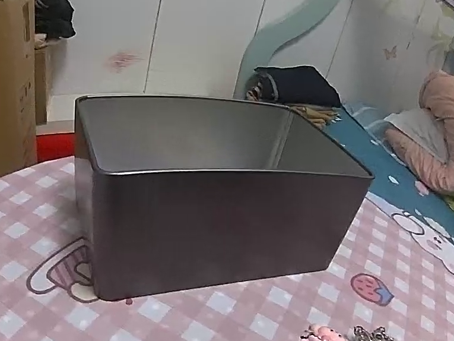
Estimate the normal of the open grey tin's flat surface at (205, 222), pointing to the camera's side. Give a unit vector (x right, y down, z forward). [0.39, 0.50, -0.77]
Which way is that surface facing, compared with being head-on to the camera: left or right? Right
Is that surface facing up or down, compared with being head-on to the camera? Down
